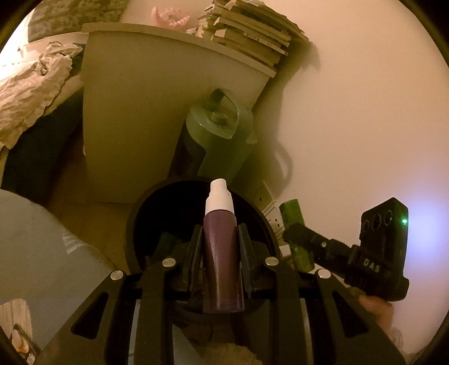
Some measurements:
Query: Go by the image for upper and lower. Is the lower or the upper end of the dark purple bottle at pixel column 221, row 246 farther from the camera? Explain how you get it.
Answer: Ends: upper column 219, row 179; lower column 223, row 312
Axis, lower to upper (right, down, forward): x=-0.04, y=-0.74, z=0.67
Result: the upper end
